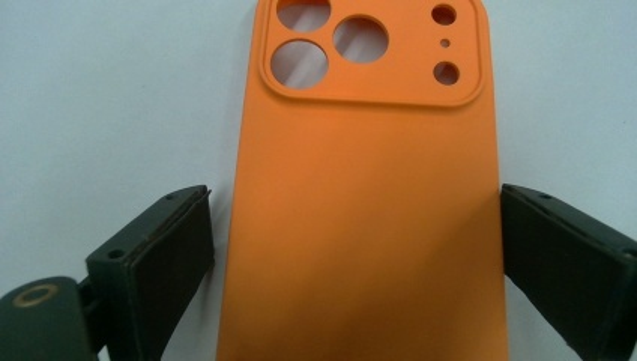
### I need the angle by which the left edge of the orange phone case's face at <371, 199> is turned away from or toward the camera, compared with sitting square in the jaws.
1 deg toward

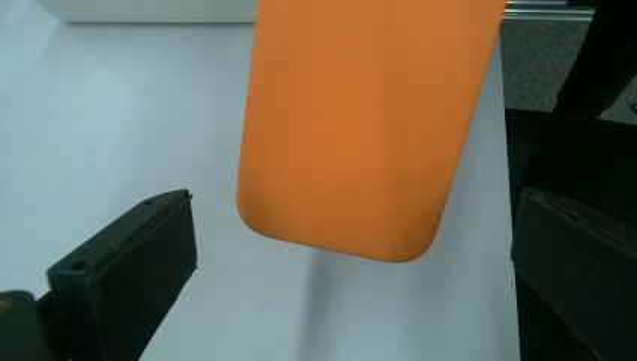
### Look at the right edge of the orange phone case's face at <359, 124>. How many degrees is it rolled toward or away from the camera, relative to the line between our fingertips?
5 deg toward

